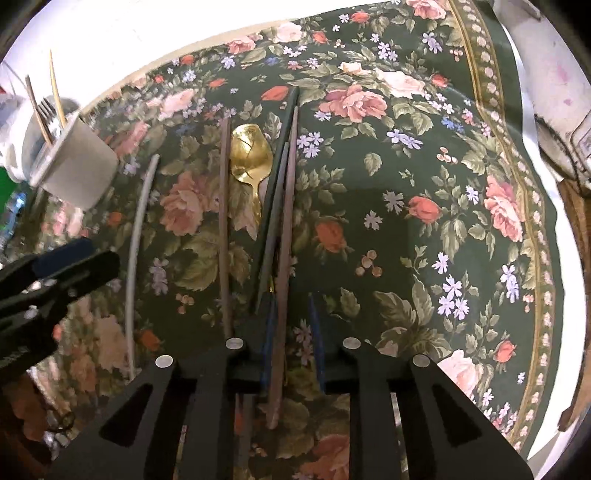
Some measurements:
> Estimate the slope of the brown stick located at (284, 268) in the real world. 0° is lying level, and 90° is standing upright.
0°
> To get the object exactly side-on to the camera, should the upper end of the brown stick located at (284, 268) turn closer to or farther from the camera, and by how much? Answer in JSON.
{"turn": "closer", "degrees": 18}
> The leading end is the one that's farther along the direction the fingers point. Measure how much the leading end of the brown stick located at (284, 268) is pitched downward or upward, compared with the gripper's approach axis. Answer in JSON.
{"direction": "up", "degrees": 59}
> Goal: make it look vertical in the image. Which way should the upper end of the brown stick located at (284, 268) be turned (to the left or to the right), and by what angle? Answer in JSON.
{"turn": "left", "degrees": 4}
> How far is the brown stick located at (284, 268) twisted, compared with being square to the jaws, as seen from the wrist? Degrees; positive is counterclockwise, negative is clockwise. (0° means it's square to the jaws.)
-4
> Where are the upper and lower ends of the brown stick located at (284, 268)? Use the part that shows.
(295, 106) and (274, 429)
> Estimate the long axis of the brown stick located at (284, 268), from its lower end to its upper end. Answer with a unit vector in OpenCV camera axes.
x=0.05, y=-0.95, z=0.30
